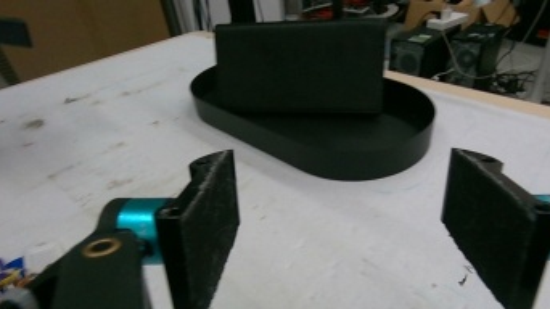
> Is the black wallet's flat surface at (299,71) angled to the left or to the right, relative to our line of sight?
left
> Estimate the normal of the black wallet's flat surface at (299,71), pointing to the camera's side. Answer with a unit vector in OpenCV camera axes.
[-0.31, 0.13, -0.94]
